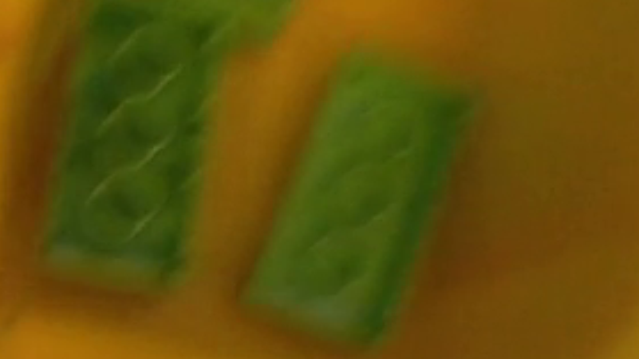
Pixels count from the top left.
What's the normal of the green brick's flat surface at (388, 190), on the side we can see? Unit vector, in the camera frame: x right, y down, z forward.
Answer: [0.38, -0.24, -0.89]
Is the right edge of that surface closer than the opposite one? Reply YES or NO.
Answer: NO
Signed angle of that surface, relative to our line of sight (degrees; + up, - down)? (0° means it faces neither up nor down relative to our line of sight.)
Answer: 14
